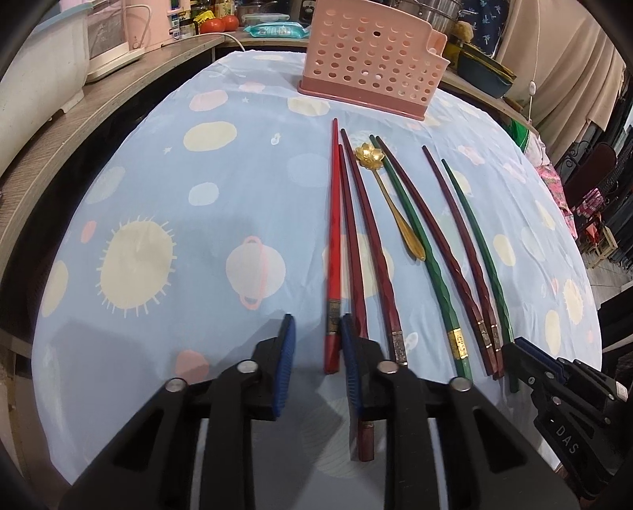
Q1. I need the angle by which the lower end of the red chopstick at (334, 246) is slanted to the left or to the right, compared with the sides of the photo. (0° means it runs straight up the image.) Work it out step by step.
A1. Ends: lower (330, 374); upper (335, 118)
Result: 1 deg left

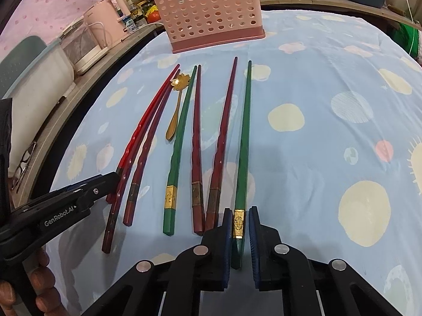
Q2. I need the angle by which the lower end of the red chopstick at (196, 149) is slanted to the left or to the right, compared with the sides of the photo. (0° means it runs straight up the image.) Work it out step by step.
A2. Ends: lower (199, 235); upper (199, 64)
Result: 0 deg

